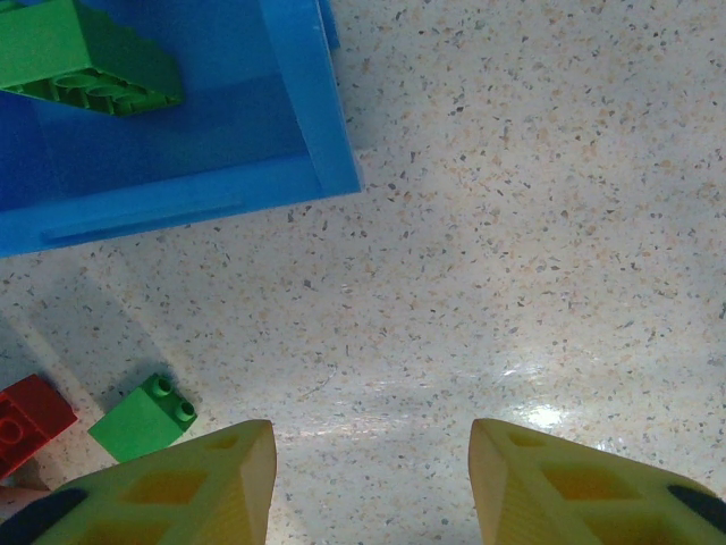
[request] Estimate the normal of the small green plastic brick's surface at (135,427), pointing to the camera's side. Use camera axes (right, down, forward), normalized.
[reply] x=-0.05, y=0.19, z=-0.98
